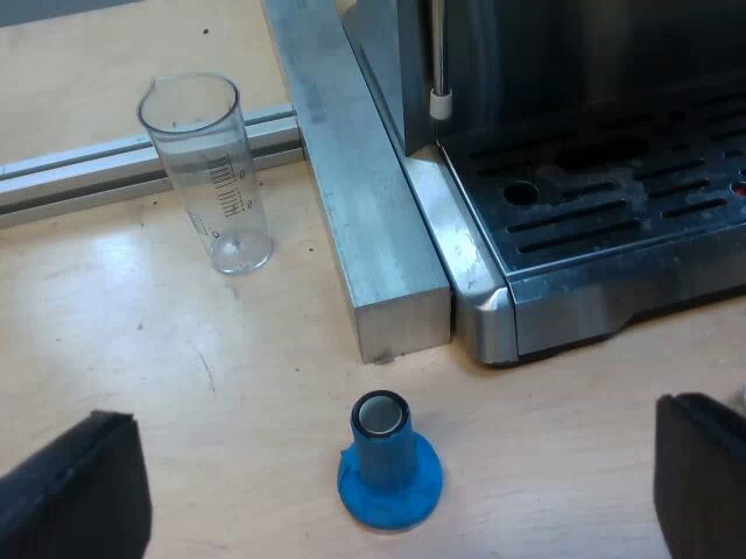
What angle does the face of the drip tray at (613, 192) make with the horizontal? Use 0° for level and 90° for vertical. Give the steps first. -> Normal (right, down, forward): [-0.07, -0.64, -0.76]
Up: [-0.09, -0.65, -0.76]
Result: 1 deg.
